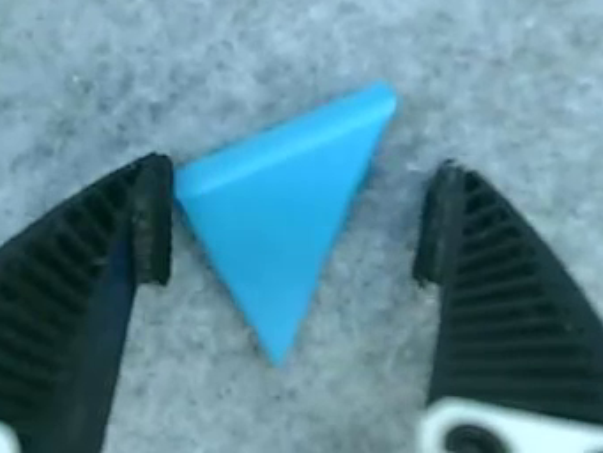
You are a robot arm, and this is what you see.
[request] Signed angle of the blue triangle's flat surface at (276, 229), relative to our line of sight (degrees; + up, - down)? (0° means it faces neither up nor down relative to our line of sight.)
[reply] -33
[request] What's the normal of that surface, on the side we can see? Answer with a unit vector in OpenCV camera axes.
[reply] (0.01, 0.55, -0.84)
